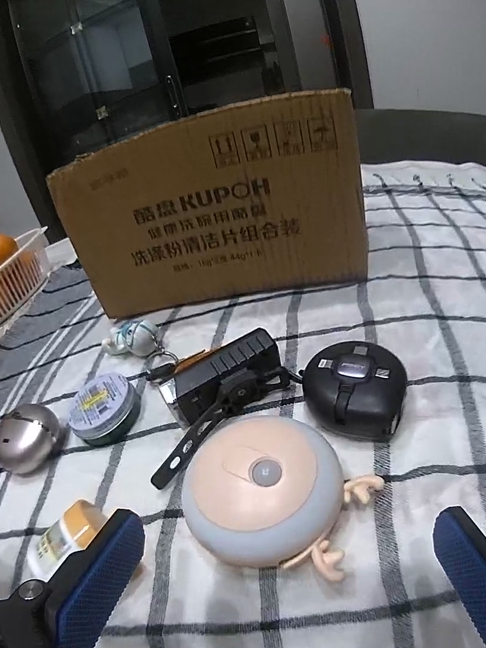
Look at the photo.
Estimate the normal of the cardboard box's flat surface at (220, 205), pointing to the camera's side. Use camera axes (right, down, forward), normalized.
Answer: (-0.13, 0.61, -0.79)
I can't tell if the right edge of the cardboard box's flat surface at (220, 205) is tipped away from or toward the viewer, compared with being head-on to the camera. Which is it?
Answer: toward
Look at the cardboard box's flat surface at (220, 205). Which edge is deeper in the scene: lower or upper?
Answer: lower
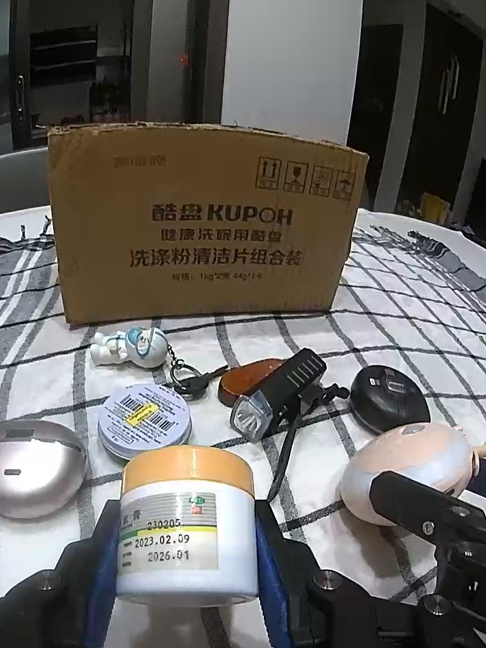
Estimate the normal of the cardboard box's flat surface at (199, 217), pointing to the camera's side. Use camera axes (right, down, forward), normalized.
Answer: (0.29, 0.55, -0.78)
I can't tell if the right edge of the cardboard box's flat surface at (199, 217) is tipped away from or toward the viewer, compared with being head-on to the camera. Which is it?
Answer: away
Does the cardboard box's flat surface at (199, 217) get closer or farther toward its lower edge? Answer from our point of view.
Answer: farther
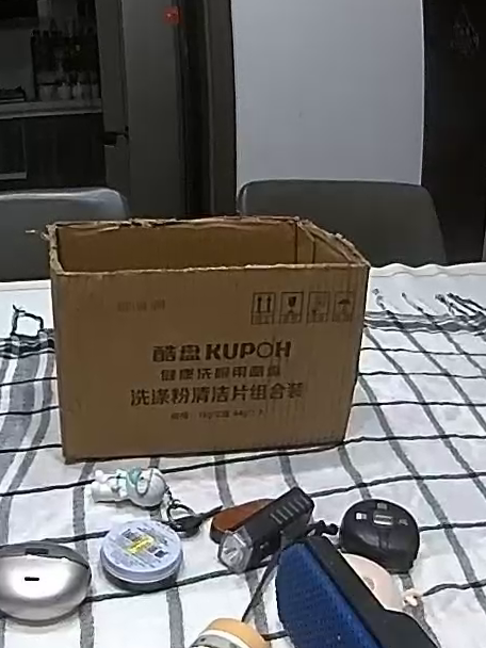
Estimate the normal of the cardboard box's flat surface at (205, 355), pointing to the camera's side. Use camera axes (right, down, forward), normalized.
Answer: (0.24, 0.40, -0.89)
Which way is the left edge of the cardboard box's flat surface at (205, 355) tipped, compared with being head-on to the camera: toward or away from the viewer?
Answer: toward
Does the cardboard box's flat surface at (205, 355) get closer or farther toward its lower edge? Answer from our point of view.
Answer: farther
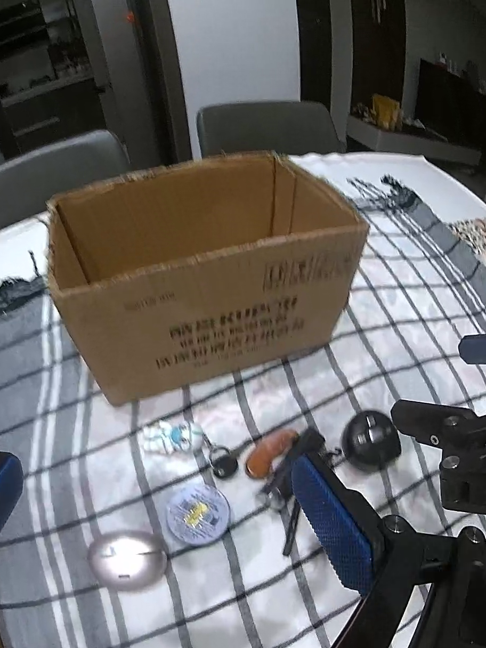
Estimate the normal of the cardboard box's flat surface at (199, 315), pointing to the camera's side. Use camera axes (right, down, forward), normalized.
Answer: (0.36, 0.74, -0.56)
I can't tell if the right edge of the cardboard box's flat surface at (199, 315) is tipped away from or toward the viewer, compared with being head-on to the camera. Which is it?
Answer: away
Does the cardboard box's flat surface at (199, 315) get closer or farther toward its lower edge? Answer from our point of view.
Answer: farther
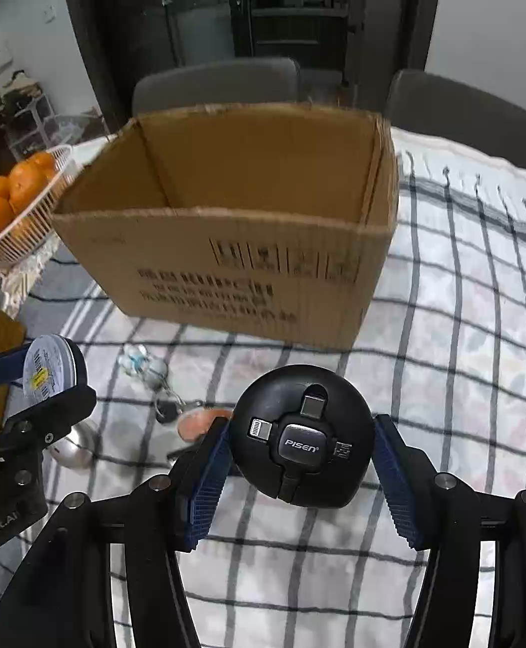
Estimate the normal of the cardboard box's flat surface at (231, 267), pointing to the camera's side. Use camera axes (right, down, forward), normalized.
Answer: (-0.23, 0.88, -0.42)
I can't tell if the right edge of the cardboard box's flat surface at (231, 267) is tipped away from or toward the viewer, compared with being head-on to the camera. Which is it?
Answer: toward
